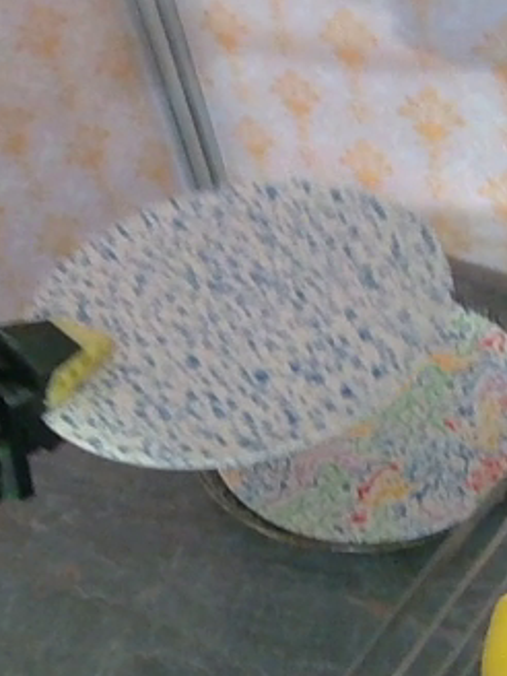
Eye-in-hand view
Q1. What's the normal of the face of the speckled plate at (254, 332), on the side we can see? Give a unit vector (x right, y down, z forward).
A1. [-0.14, -0.75, -0.65]

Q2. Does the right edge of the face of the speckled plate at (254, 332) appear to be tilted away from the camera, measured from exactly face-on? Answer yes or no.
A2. no

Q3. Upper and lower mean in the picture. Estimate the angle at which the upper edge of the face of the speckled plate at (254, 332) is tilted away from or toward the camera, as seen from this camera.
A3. away by 50°

